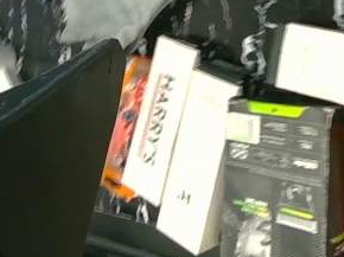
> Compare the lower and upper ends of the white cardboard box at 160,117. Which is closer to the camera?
Upper.
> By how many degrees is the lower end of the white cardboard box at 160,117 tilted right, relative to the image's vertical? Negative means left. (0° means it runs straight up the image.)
-14
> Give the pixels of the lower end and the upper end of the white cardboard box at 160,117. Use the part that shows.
139,202 and 178,40
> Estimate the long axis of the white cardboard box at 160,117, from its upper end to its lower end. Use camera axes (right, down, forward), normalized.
(-0.21, 0.92, 0.32)
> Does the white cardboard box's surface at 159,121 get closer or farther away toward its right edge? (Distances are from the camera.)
Closer.
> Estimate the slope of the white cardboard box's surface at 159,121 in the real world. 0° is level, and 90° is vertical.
1°.
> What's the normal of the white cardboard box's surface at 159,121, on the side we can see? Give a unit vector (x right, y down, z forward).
(-0.69, 0.09, -0.72)
